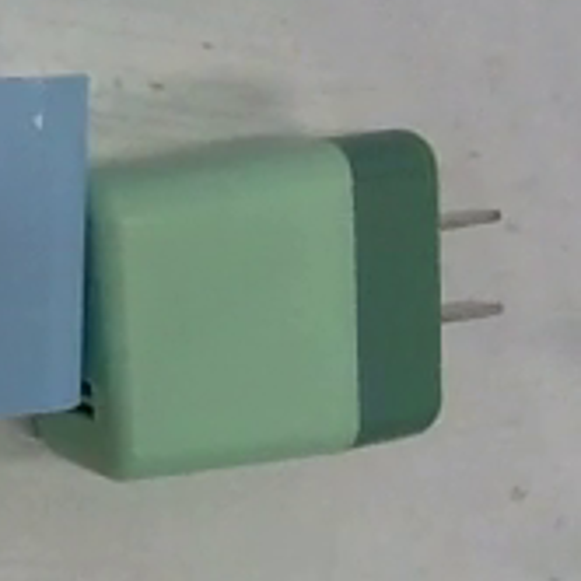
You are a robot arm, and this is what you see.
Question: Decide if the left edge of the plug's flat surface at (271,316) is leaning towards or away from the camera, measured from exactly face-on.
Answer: towards

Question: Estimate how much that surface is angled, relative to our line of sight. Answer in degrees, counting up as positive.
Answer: -8

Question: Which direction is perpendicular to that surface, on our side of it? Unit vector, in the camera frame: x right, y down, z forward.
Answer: (0.55, 0.09, -0.83)

